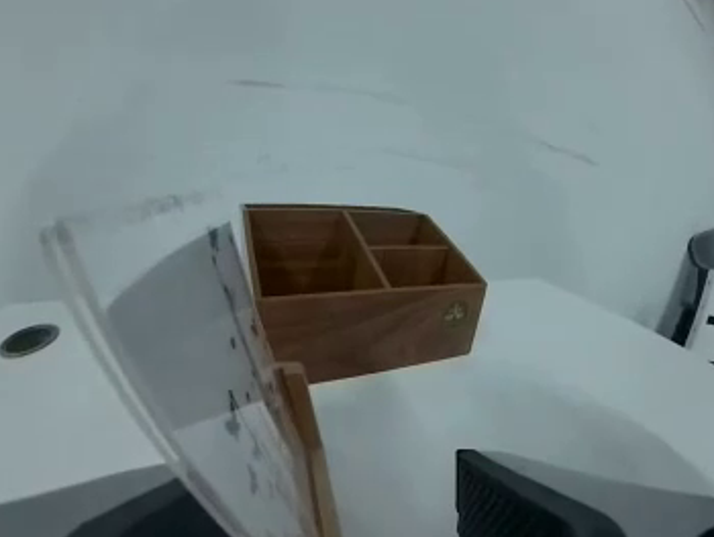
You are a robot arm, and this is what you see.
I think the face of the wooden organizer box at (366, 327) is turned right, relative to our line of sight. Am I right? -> yes
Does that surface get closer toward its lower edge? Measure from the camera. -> no
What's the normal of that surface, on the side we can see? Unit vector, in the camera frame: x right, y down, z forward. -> x=0.35, y=0.34, z=-0.87
